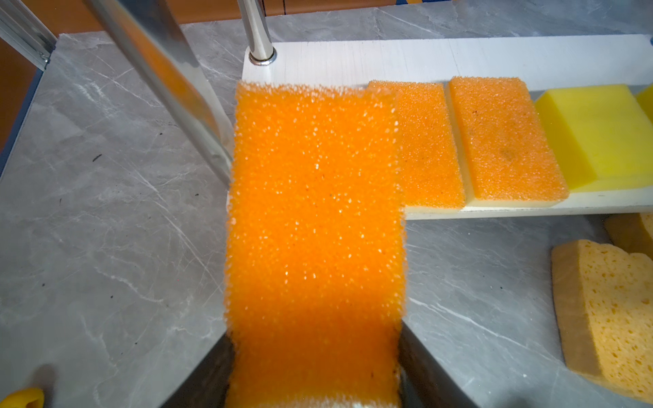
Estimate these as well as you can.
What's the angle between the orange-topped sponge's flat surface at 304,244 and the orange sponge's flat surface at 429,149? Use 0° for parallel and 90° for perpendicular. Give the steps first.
Normal (right, down, forward): x=0.09, y=-0.11, z=-0.99
Other normal: x=0.03, y=-0.36, z=-0.93
Result: 15 deg
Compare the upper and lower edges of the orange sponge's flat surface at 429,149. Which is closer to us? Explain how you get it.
Normal (right, down, forward): x=0.03, y=-0.36, z=-0.93
Result: the lower edge
